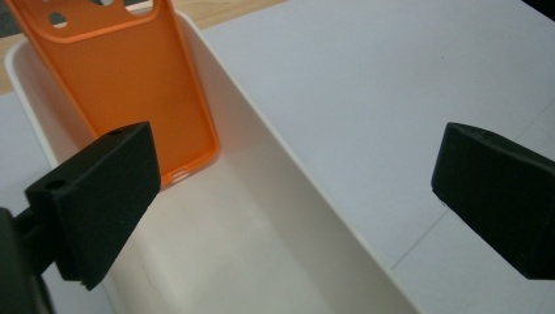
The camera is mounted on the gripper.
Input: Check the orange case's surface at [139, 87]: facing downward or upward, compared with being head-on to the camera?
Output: downward
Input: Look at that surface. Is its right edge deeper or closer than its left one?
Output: deeper
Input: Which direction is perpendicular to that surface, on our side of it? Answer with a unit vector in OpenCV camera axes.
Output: (0.53, 0.42, -0.74)
